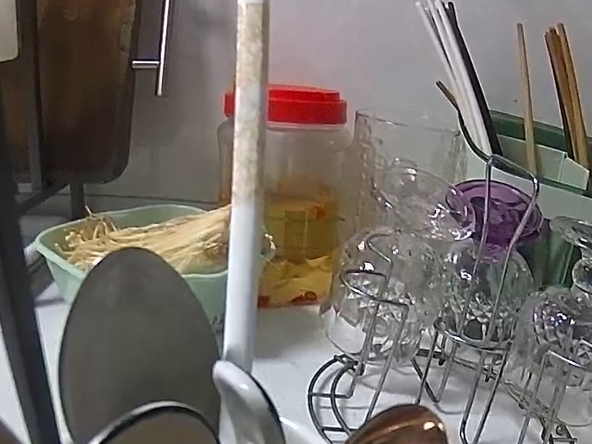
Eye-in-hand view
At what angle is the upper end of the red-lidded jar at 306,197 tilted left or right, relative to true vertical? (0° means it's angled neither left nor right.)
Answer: 0 degrees
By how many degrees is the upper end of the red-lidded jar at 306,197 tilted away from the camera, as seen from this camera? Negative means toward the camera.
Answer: -10
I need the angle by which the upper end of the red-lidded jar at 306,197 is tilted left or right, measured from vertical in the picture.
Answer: right by 5 degrees
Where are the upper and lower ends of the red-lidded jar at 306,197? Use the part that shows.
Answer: 314,86 and 296,308
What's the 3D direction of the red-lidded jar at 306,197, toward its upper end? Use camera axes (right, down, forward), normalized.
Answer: x=0.09, y=-0.97, z=-0.21
